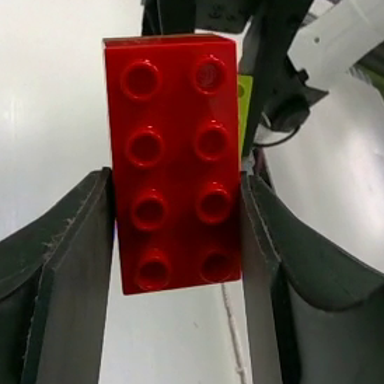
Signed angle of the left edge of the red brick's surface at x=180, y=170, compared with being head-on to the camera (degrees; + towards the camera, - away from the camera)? 6
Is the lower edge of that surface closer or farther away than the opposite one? farther away
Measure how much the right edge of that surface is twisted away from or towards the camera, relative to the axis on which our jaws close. away by 7°
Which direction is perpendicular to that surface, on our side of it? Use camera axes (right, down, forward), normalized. (0.12, 0.35, -0.93)
